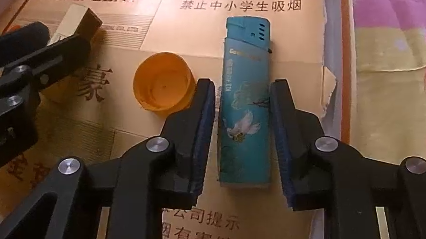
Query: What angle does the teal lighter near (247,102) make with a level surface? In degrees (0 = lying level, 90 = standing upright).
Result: 5 deg
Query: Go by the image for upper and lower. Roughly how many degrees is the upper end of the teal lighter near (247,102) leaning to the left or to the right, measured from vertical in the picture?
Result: To the right by 1 deg
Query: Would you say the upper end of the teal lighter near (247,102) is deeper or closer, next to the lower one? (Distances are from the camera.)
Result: Deeper
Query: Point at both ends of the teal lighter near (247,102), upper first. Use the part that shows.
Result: (248,15) and (245,188)
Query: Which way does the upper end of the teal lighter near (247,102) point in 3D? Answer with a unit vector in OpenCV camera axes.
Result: [0.06, -0.98, 0.19]
